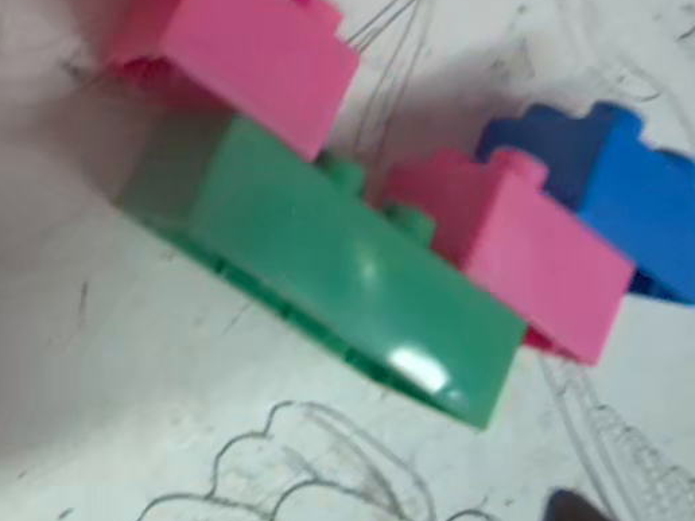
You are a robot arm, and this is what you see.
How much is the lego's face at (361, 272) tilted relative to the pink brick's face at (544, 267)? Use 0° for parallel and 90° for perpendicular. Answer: 2 degrees
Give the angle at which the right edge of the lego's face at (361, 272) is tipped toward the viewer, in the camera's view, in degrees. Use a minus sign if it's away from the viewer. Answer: -33
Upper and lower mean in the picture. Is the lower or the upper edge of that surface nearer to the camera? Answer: upper
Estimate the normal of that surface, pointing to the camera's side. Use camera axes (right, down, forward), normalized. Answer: (0.53, 0.11, -0.84)
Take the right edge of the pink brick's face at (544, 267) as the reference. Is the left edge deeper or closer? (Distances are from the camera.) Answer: closer
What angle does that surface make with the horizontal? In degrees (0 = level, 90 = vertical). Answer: 2 degrees
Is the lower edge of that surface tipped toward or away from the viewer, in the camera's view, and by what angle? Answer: away by 10 degrees
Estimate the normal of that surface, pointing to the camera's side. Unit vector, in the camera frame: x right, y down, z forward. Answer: (0.54, 0.14, -0.83)
